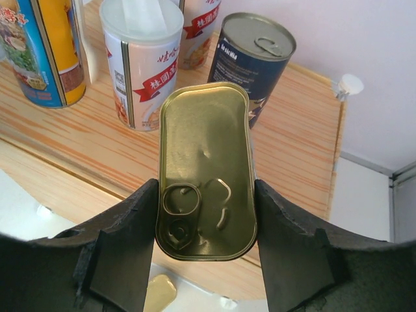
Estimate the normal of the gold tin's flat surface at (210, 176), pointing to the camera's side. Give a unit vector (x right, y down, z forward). (-0.16, -0.28, -0.95)
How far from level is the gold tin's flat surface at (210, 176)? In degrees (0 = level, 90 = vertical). 26°.
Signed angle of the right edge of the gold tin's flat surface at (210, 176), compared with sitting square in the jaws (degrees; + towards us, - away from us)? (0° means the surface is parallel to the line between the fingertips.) 10
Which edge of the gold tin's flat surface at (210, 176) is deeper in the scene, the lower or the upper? Upper.
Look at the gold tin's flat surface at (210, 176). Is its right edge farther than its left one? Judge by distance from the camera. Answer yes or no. No.
